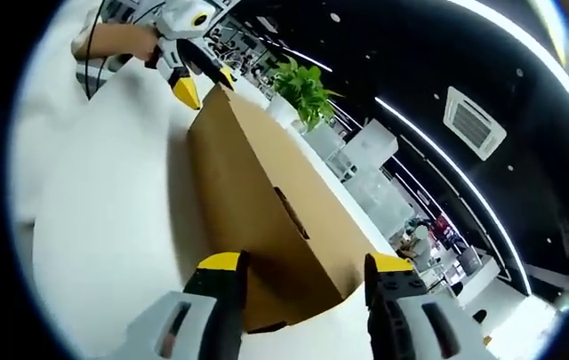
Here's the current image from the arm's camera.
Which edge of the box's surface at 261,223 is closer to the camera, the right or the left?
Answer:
right
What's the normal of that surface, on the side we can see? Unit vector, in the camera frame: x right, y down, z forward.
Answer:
(-0.63, -0.22, -0.74)
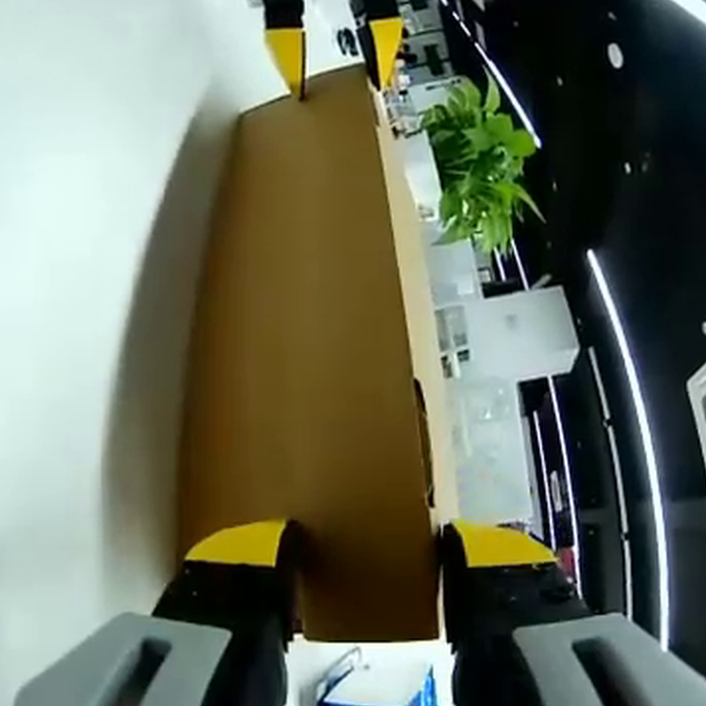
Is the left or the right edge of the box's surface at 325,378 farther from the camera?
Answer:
left
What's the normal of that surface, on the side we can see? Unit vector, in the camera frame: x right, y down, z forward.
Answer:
(-0.39, -0.34, -0.86)
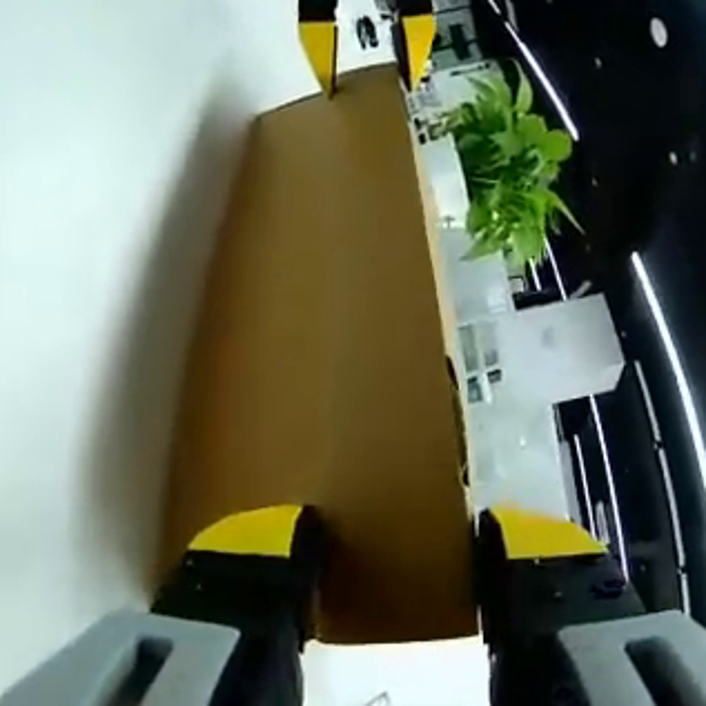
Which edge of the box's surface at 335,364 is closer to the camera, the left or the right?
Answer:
right
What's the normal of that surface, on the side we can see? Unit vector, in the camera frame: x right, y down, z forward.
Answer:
(-0.43, -0.49, -0.76)
